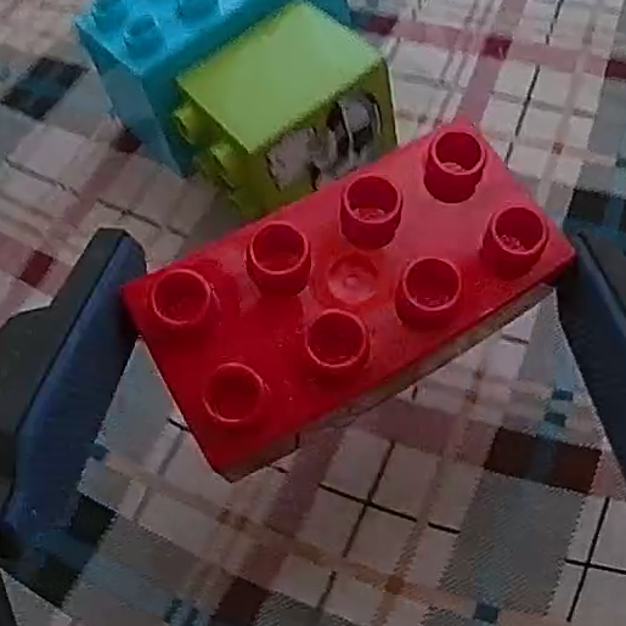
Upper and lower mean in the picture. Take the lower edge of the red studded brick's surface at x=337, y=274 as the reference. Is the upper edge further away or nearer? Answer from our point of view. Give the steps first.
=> Normal (right, down, forward): x=0.02, y=-0.28, z=-0.96
Result: further away
